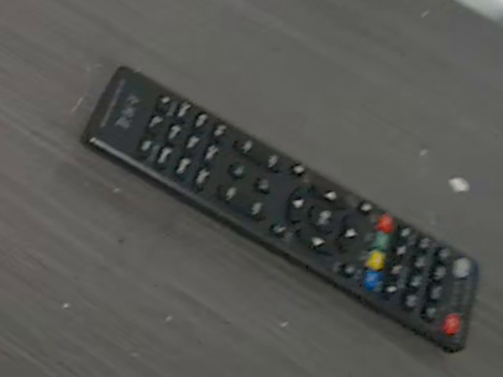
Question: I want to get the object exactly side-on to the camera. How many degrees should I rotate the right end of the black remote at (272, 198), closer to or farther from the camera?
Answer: Turn it closer to the camera by 19°

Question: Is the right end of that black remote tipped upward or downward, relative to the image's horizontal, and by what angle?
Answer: Downward by 30°

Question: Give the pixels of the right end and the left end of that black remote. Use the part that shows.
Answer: (484, 321) and (100, 98)

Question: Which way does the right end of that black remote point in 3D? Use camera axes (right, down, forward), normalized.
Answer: [0.81, 0.51, 0.29]

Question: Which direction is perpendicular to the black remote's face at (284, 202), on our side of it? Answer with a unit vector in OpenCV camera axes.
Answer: [0.52, -0.40, -0.76]

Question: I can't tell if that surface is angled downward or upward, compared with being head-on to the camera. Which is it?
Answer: Upward

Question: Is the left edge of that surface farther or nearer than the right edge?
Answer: Nearer

